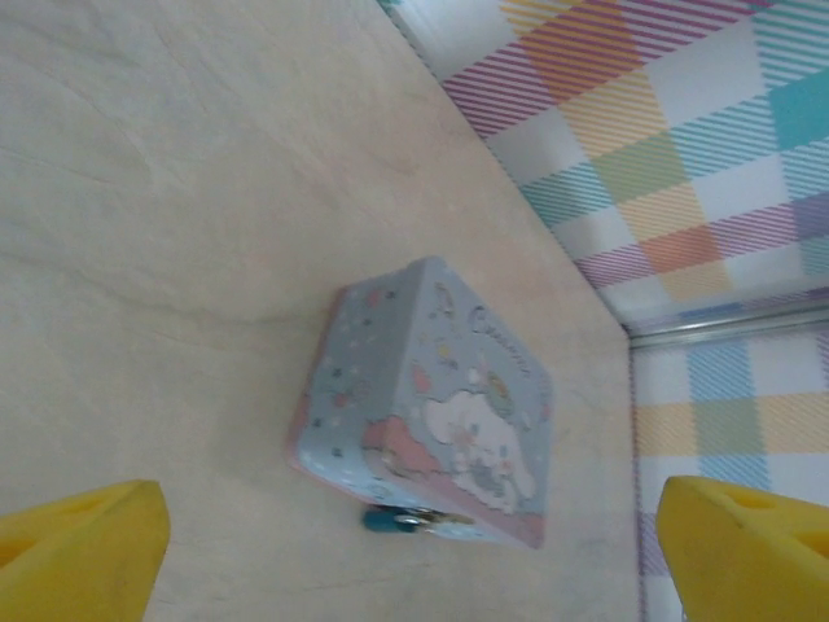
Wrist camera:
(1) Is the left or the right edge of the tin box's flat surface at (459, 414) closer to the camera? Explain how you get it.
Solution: Normal (right, down, forward): [0.78, -0.18, -0.60]
Result: left
